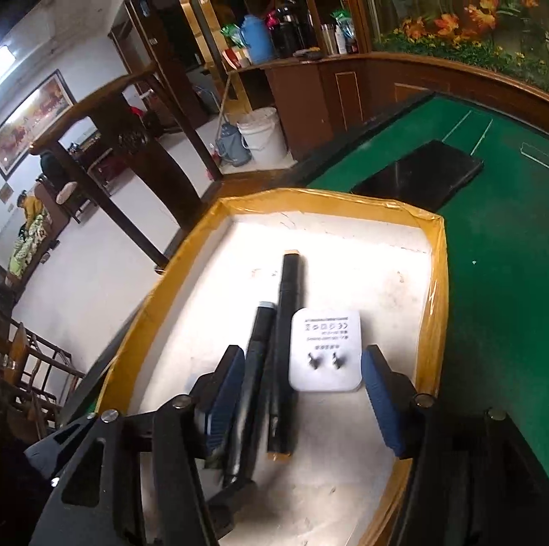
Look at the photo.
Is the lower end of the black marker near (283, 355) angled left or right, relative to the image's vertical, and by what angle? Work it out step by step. Ends: lower (277, 459); upper (291, 250)
Result: Left by 4 degrees
